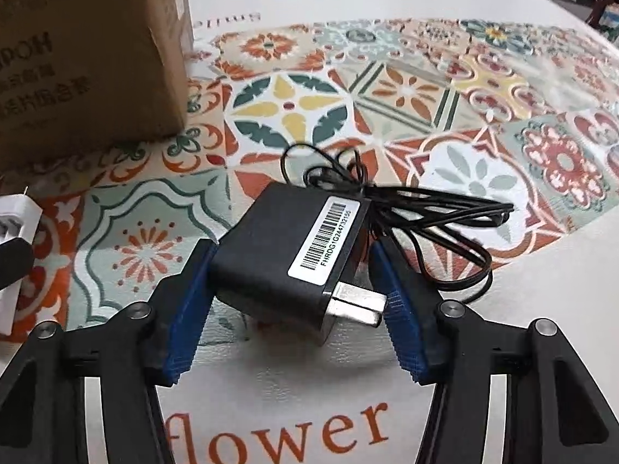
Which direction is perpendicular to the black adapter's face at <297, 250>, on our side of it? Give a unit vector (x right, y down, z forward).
(-0.04, -0.58, -0.81)

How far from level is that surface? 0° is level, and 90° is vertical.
4°

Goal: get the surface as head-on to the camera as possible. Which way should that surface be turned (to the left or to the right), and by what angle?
turn it to the right by 4°

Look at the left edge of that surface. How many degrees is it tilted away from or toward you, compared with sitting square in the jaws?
away from me by 4°

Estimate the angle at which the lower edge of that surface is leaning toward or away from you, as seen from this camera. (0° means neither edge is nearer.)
toward me by 32°

